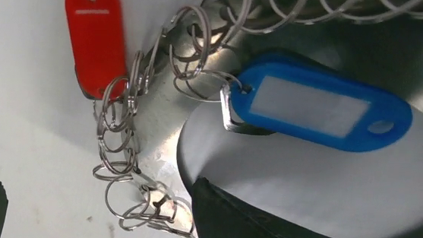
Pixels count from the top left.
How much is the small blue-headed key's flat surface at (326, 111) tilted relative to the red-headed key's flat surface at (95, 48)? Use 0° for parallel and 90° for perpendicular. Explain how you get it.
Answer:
Normal (right, down, forward): x=-0.16, y=0.55, z=-0.82
Other normal: x=0.07, y=0.51, z=-0.85
Result: 14°
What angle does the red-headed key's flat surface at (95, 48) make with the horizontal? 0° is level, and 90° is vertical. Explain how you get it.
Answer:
Normal (right, down, forward): x=0.07, y=0.51, z=-0.85
Up: x=-0.24, y=0.52, z=-0.82
Result: 18°
